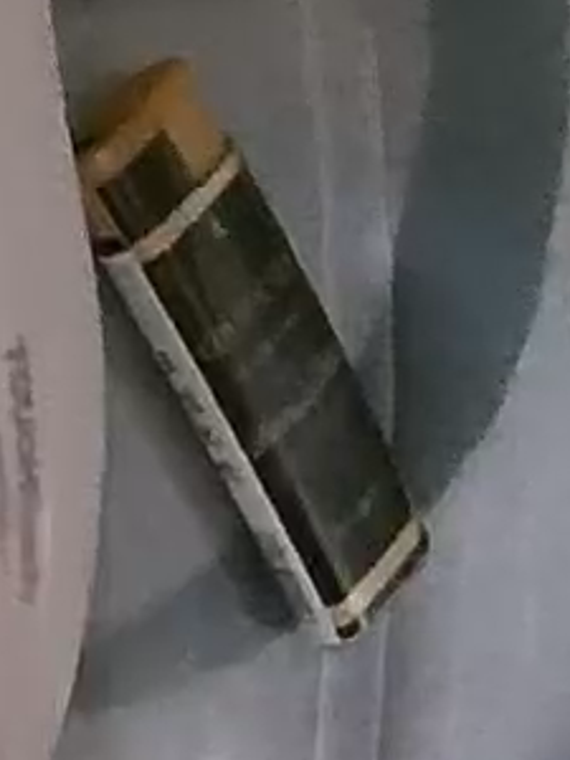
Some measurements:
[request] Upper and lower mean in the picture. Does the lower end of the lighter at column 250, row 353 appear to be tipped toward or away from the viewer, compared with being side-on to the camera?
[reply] away
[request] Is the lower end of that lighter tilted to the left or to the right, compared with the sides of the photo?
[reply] right
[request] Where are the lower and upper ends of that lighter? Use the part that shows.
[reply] column 381, row 618 and column 105, row 94
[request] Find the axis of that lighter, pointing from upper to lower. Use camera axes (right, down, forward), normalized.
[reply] [0.44, 0.78, 0.44]
